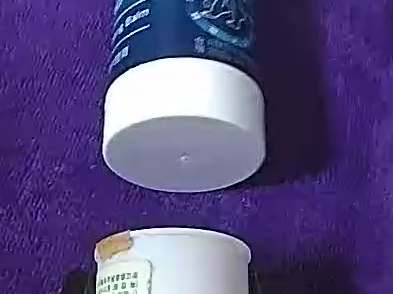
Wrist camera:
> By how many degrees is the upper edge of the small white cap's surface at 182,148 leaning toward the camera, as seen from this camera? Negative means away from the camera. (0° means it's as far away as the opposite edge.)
57
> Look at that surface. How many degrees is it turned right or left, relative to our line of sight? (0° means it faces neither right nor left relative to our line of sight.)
left by 4°
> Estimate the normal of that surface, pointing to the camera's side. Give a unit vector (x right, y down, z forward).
x=-0.03, y=0.83, z=-0.55
